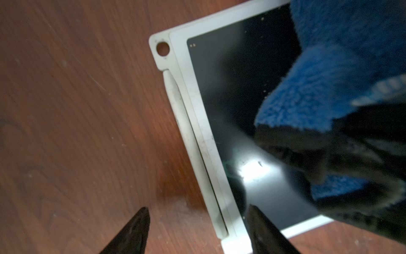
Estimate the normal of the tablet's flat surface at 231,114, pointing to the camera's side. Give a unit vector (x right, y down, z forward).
x=0.02, y=0.13, z=-0.99
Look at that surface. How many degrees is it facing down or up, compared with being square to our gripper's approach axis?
Up by 18°.
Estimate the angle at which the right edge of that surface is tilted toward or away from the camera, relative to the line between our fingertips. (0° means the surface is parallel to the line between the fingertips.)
0°.
